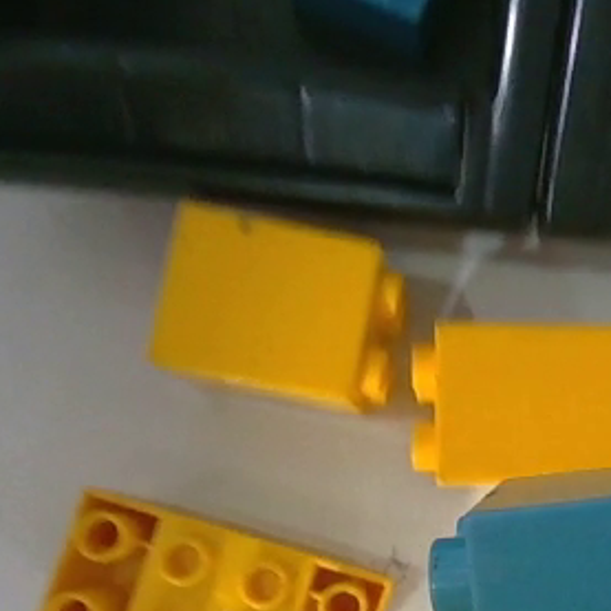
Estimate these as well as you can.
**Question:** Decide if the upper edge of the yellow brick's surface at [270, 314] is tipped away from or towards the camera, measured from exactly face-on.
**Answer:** away from the camera

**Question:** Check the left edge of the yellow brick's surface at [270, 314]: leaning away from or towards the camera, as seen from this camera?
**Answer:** away from the camera

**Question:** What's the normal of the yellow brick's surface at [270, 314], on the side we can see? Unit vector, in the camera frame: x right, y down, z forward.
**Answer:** [-0.17, -0.21, -0.96]

